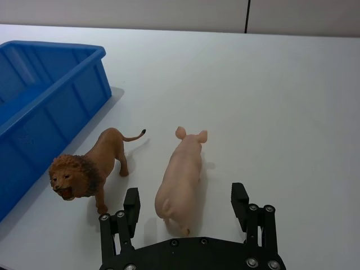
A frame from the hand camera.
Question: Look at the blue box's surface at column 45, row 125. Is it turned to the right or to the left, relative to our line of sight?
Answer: to the right

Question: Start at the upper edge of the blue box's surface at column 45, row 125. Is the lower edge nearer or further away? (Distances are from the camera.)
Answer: further away

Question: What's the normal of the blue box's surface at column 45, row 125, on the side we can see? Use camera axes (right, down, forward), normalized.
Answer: (0.95, 0.23, -0.20)

